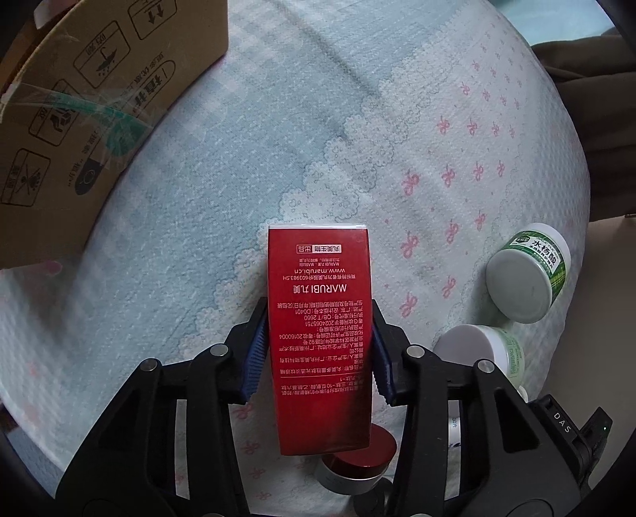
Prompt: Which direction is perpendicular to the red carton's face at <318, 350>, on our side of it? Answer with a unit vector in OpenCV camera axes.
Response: x=0.10, y=-0.19, z=-0.98

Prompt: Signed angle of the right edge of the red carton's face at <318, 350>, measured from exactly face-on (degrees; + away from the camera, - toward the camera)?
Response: 6

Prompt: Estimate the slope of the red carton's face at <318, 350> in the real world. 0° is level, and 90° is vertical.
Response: 18°.

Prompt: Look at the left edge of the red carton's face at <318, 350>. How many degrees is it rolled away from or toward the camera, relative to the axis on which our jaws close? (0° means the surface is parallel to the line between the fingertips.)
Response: 5° toward.

